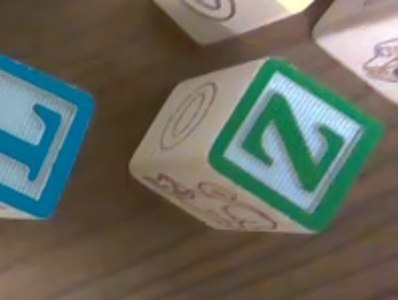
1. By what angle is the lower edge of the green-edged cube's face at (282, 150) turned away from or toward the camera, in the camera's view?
7 degrees toward the camera.
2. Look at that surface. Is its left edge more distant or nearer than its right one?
Nearer.
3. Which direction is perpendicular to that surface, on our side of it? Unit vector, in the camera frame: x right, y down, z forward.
(0.54, -0.09, -0.83)
